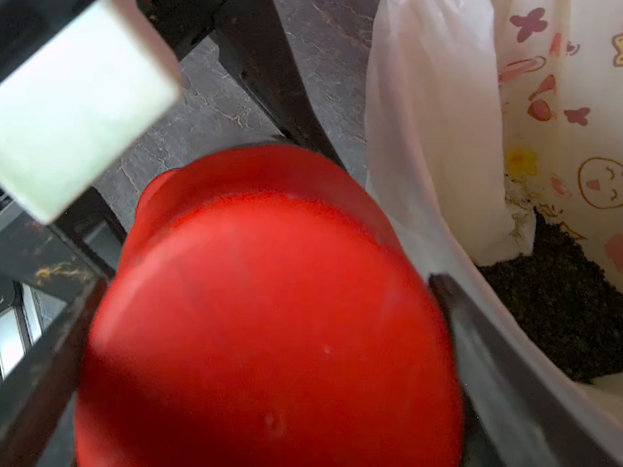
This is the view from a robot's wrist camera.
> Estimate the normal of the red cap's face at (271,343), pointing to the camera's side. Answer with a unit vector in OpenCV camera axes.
(0.11, 0.30, -0.95)
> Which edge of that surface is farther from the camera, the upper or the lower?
Lower
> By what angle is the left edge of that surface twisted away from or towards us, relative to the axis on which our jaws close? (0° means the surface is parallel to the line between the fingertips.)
1 deg towards
